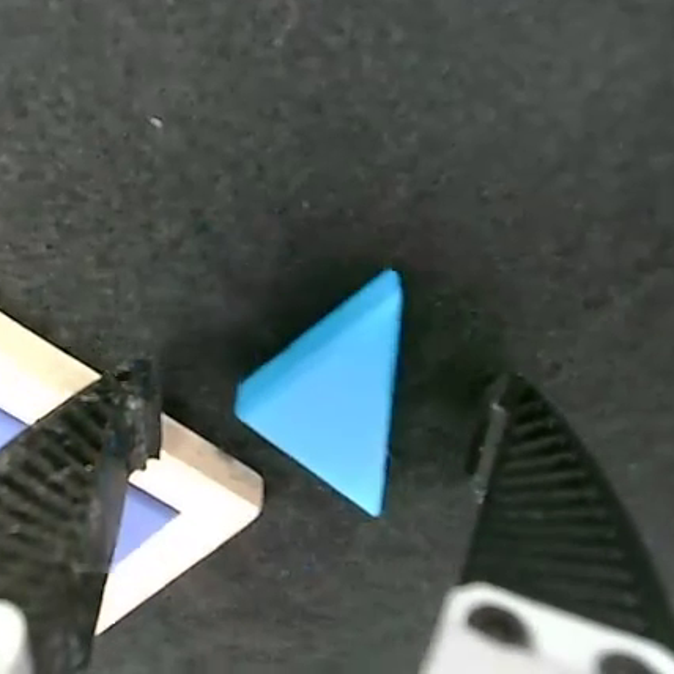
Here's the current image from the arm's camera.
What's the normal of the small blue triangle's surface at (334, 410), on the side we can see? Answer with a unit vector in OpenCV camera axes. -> (0.09, 0.57, -0.82)
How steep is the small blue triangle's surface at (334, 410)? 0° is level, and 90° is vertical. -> 3°
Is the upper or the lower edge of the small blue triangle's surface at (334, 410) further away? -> lower
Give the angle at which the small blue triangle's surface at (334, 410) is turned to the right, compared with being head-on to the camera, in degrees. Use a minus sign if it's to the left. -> 6
